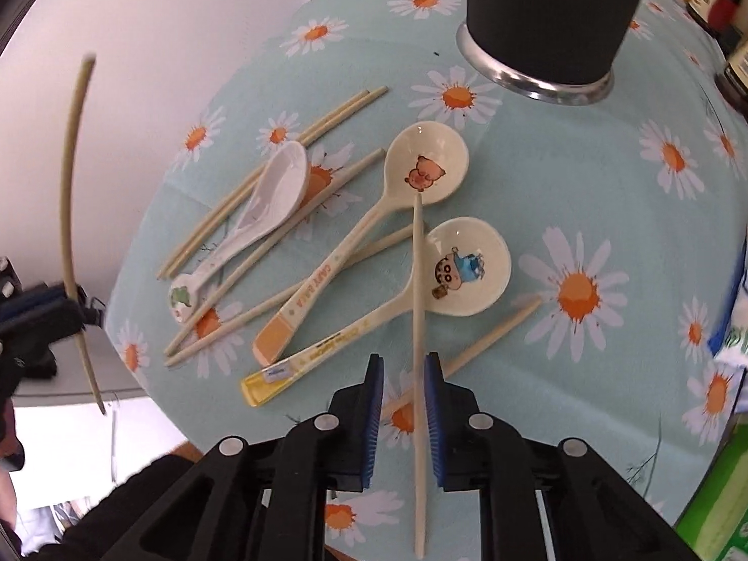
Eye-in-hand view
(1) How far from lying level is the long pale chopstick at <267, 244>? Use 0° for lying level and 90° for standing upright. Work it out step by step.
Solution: Ends: left <165, 354>; right <383, 148>
Axis, right to left (right, down, forward): [-0.77, 0.63, 0.08]
Up: [-0.23, -0.16, -0.96]
Result: 0 degrees.
